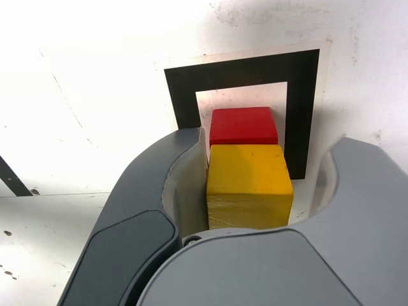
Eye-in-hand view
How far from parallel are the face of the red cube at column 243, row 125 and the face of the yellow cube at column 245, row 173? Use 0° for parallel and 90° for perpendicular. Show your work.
Normal (right, down, forward): [-0.09, -0.80, -0.59]
Other normal: [-0.06, -0.77, -0.64]
Result: 4°.
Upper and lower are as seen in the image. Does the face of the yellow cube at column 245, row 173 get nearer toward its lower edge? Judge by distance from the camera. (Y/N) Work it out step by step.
Normal (right, down, forward): [-0.06, -0.77, -0.64]
Result: Y
